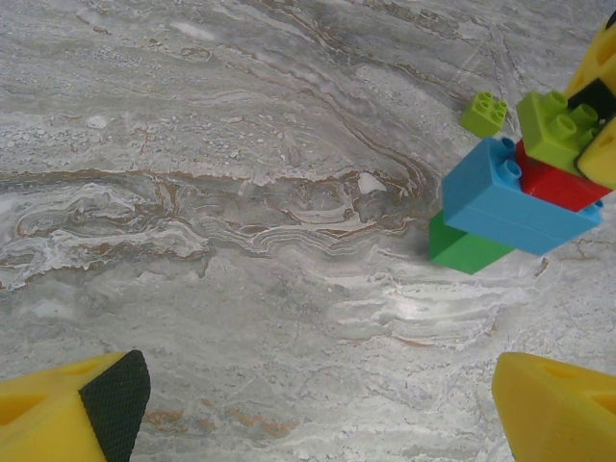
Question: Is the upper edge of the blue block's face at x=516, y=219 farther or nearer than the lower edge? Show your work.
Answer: Normal (right, down, forward): (-0.24, 0.80, -0.55)
Result: Nearer.

